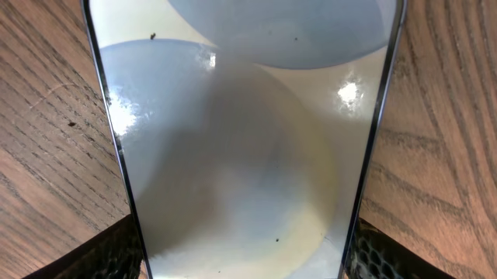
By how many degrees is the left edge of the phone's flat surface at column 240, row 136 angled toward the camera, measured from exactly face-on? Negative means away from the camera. -2
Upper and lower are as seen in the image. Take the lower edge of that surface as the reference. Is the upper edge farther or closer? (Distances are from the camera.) Closer
